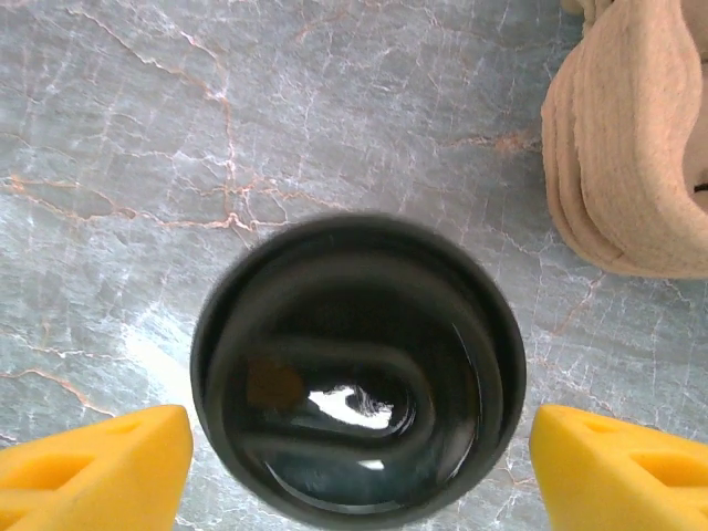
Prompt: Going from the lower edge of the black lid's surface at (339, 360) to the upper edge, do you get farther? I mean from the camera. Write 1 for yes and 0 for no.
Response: 0

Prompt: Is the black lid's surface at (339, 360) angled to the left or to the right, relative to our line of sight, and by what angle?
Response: left by 4°

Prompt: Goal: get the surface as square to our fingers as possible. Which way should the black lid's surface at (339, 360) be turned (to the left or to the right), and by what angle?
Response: turn it right by 1°

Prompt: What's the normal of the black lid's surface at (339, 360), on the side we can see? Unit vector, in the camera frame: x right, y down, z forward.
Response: (-0.03, 0.16, -0.99)

